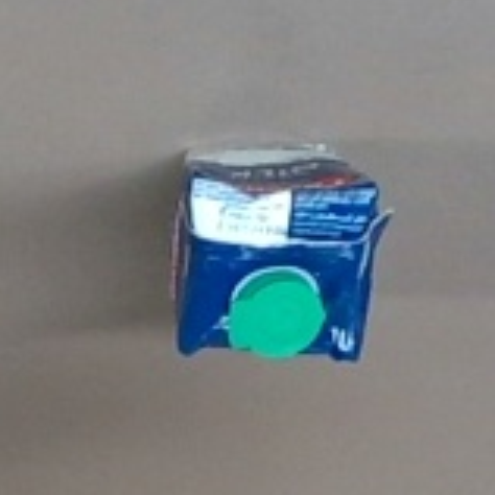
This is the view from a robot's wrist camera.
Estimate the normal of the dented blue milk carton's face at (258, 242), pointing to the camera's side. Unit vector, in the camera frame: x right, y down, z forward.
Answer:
[0.06, 0.10, -0.99]
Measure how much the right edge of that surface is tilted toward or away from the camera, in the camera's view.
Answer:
away by 4 degrees
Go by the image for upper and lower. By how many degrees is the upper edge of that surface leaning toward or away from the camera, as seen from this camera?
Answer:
toward by 5 degrees
